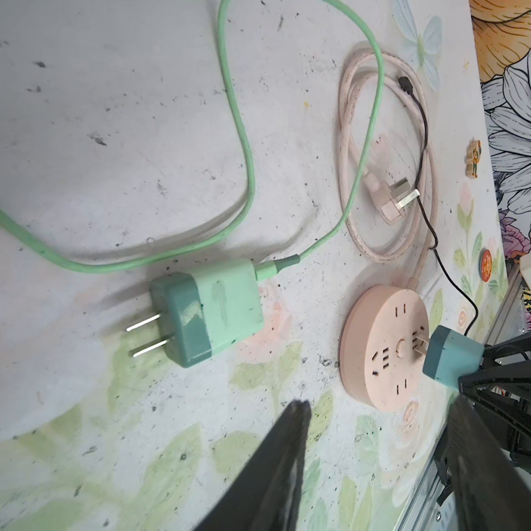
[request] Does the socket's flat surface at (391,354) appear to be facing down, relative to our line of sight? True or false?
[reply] true
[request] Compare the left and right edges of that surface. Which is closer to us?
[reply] left
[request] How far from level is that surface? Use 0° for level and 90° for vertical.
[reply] 0°
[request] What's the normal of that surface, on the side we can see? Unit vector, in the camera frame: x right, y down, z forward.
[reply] (0.52, 0.08, -0.85)
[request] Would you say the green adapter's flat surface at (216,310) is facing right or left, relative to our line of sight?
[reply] right
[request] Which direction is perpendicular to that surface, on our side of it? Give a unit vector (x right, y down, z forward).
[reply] (0.54, 0.06, -0.84)
